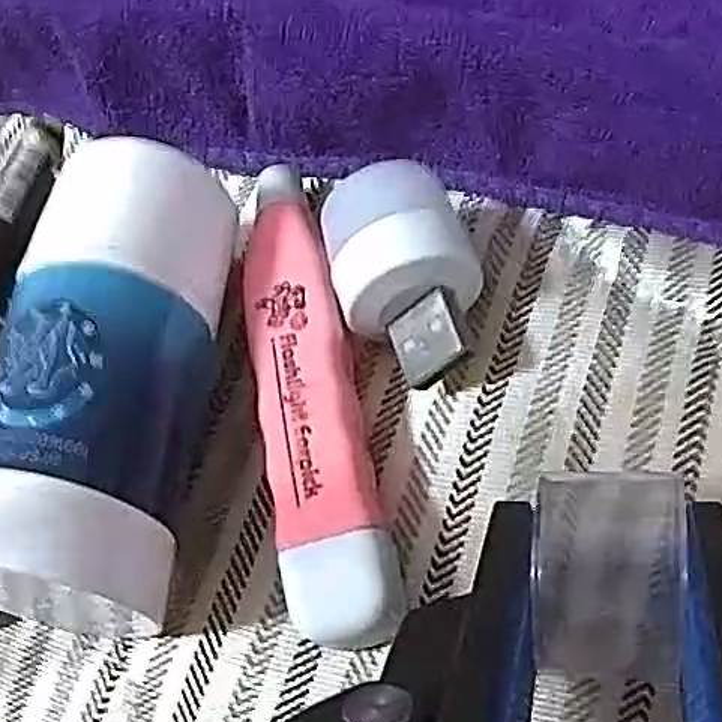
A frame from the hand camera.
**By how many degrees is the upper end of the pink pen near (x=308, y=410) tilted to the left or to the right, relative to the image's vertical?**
to the left by 10 deg

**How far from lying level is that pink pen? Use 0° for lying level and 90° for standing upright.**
2 deg

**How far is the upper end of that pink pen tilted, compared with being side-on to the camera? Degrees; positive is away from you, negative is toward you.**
33

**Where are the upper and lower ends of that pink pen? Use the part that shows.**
(x=272, y=169) and (x=359, y=648)

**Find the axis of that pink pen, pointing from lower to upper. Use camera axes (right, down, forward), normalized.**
(-0.18, -0.82, 0.54)

